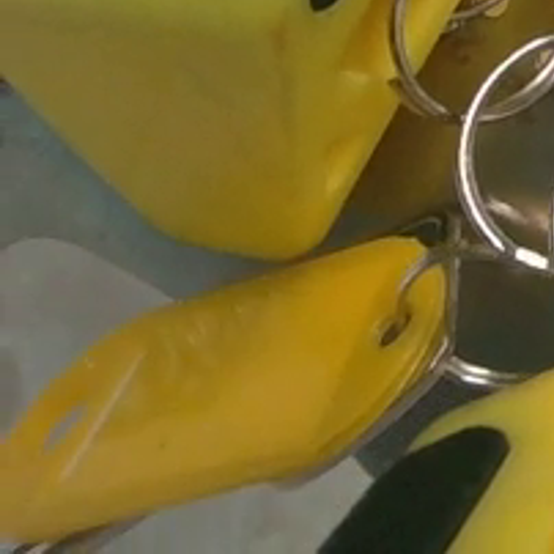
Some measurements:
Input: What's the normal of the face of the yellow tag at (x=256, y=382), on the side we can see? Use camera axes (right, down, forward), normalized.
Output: [-0.64, -0.28, -0.71]
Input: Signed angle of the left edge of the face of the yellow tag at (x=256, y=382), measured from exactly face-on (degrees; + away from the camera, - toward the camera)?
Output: 42
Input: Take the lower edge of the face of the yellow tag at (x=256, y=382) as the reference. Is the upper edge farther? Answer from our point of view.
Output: Yes.
